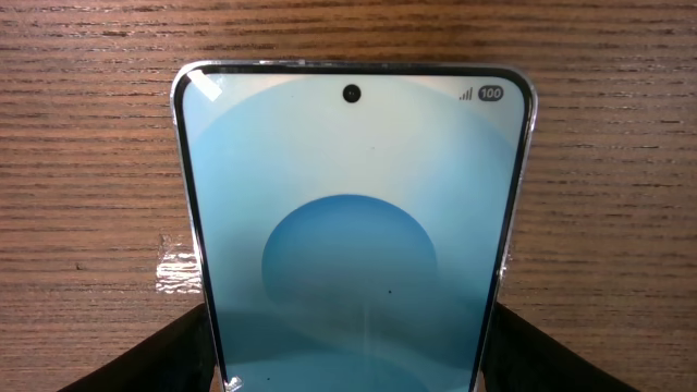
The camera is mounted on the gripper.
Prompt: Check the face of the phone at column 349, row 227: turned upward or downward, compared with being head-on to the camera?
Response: Downward

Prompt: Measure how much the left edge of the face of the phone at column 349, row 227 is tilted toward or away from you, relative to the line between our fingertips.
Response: 0 degrees

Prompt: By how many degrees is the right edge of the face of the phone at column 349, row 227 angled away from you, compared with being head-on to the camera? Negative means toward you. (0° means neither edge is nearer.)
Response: 0

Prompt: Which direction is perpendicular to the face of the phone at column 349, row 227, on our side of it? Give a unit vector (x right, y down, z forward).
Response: (0.00, 0.38, -0.92)

